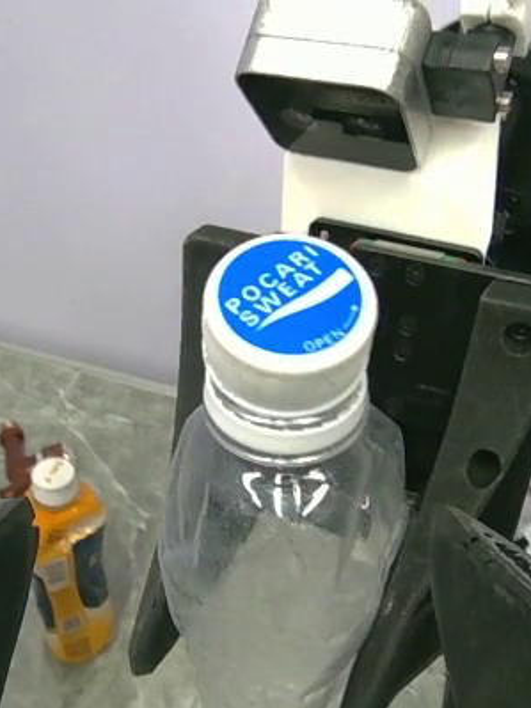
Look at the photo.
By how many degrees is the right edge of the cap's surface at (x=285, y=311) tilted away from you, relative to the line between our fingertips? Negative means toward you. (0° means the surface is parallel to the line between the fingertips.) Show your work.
Normal (right, down, forward): x=0.05, y=-0.56, z=-0.83
Line between the fingertips: x=1.00, y=0.01, z=0.00
Result: 2

